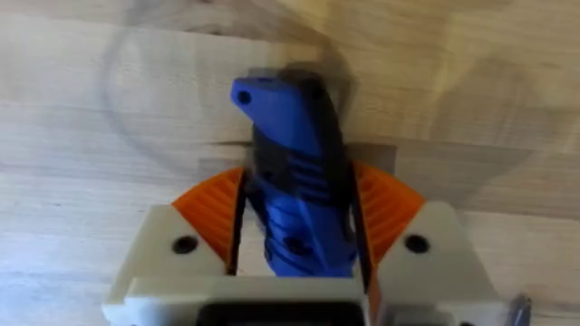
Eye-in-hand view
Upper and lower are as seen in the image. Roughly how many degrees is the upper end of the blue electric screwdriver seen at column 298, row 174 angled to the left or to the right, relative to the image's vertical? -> 9° left
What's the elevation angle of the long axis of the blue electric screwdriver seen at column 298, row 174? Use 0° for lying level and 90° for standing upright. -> 5°
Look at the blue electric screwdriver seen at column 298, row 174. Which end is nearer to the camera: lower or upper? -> Upper
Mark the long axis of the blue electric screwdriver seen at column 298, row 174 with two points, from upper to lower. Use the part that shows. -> column 282, row 69 and column 315, row 282
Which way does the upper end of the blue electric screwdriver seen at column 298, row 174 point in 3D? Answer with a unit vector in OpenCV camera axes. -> [-0.15, -0.92, -0.35]
